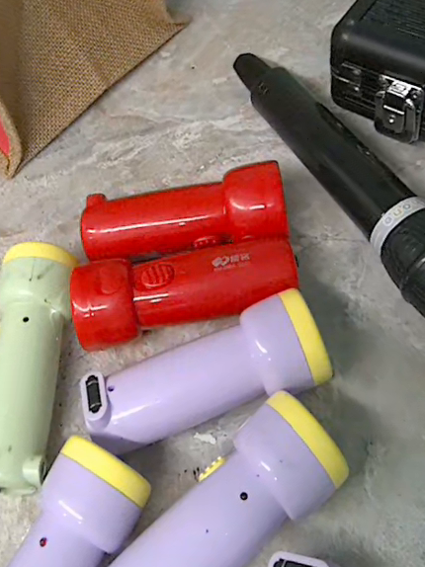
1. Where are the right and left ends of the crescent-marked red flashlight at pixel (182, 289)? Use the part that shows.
(295, 262) and (70, 316)
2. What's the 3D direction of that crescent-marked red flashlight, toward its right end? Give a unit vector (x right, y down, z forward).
[0.97, -0.22, -0.01]
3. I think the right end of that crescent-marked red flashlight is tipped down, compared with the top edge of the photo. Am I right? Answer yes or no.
no
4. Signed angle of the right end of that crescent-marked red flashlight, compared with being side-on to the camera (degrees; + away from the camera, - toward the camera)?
-3
